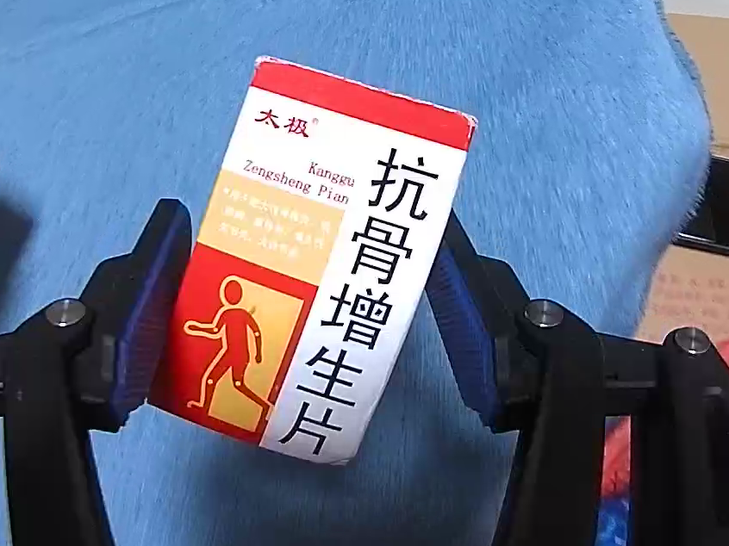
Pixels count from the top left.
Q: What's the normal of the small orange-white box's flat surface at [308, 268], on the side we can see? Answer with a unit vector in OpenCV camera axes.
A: x=-0.01, y=0.17, z=-0.99
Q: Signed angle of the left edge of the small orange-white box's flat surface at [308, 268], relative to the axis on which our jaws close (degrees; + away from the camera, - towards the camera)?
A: 8
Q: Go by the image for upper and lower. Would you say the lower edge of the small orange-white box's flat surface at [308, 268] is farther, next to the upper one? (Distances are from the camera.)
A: yes
